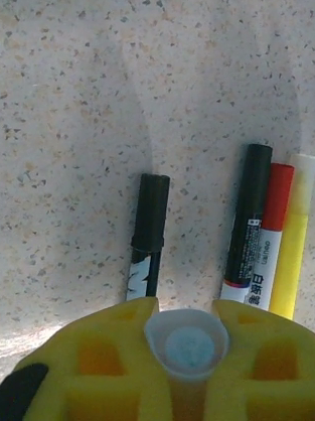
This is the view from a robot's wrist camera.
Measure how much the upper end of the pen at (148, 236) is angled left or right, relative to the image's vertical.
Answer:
right by 6°
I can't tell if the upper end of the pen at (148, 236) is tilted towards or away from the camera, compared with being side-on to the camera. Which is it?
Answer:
towards the camera
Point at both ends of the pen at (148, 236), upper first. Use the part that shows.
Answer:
(154, 174) and (141, 302)
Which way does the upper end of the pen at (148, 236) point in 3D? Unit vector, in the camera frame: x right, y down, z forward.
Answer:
(0.11, -0.98, -0.16)
